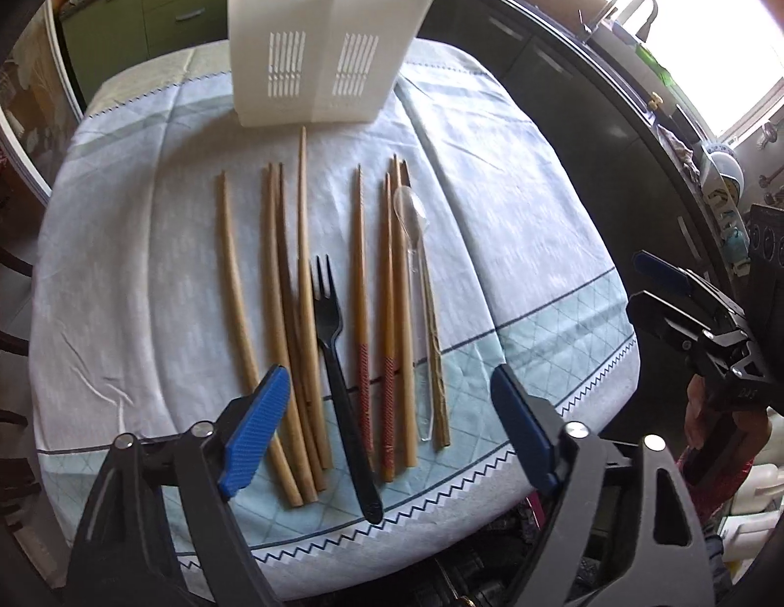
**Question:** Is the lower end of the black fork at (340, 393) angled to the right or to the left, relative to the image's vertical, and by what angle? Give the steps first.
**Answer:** Ends: lower (374, 524); upper (316, 257)
Result: 12° right

